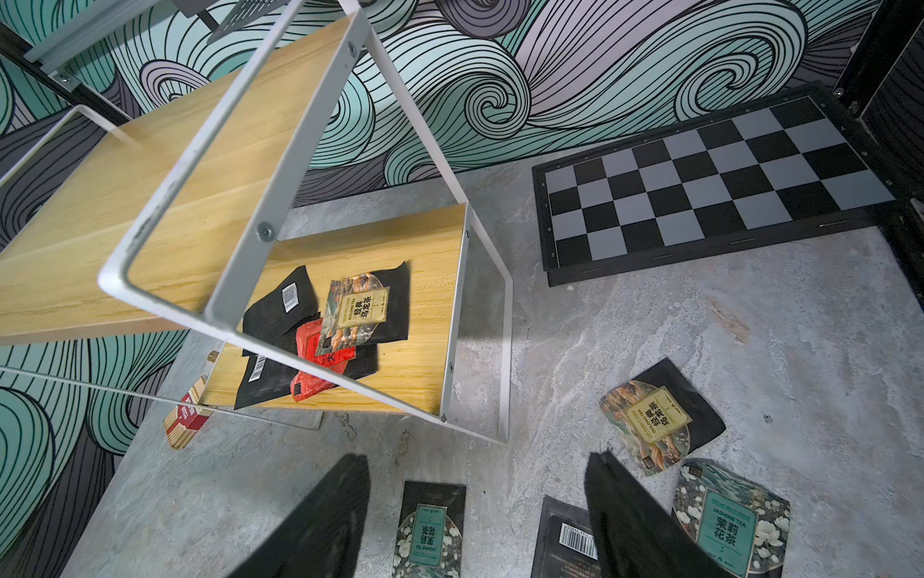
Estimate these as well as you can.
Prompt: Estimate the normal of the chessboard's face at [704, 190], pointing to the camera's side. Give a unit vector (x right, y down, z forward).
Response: [-0.34, -0.45, -0.83]

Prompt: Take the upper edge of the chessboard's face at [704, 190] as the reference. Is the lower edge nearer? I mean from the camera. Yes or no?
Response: Yes.

